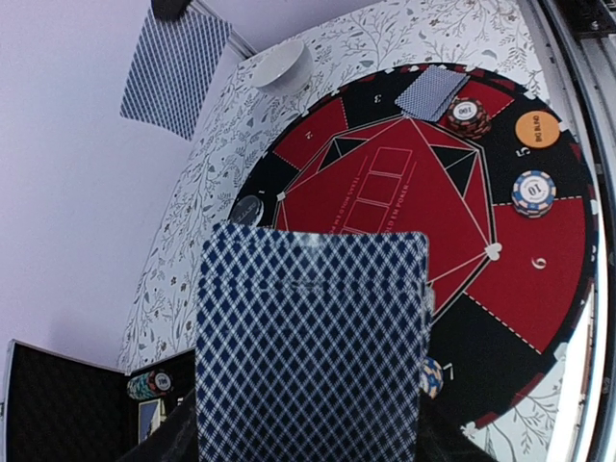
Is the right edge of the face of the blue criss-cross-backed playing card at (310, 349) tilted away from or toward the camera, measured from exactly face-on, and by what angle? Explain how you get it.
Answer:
Normal (right, down, forward): [-0.06, -0.16, -0.99]
Result: Toward by 3°
